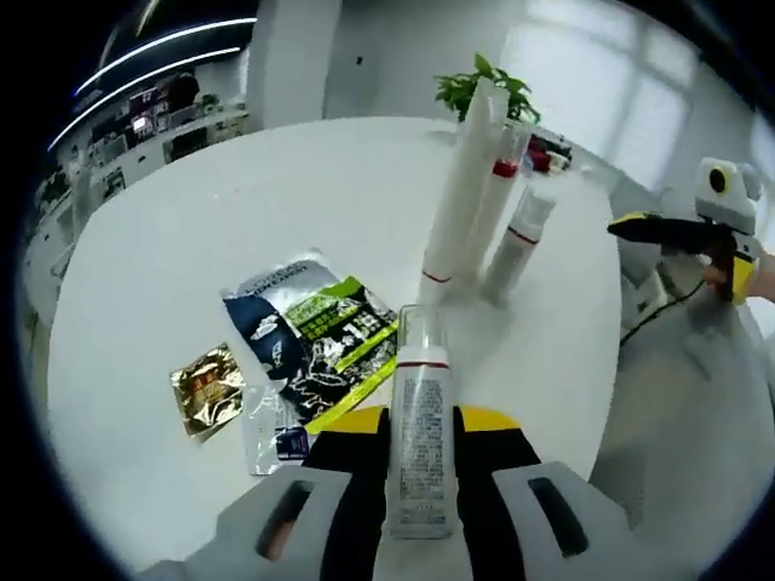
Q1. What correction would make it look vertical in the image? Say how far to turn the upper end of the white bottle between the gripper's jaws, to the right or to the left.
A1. turn it 1° left

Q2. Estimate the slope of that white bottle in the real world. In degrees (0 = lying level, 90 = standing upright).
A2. 1°

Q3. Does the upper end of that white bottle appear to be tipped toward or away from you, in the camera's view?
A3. away

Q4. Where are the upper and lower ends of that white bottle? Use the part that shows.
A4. (423, 305) and (418, 538)

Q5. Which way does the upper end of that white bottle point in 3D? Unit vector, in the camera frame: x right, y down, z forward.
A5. x=0.10, y=-0.72, z=0.69

